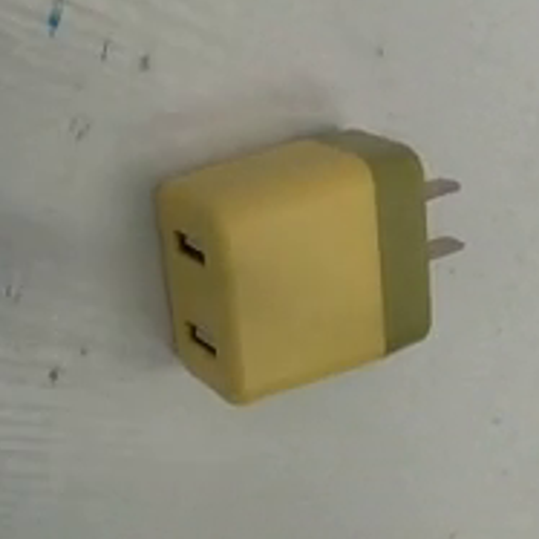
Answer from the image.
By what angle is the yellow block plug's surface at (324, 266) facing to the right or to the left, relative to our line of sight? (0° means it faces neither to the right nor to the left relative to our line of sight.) Right by 33 degrees
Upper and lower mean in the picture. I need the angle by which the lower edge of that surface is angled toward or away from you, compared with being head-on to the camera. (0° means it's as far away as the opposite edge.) Away by 15 degrees
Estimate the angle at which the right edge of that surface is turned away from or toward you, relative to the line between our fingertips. Away by 32 degrees
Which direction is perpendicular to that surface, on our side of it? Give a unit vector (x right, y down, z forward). [0.49, 0.22, -0.84]
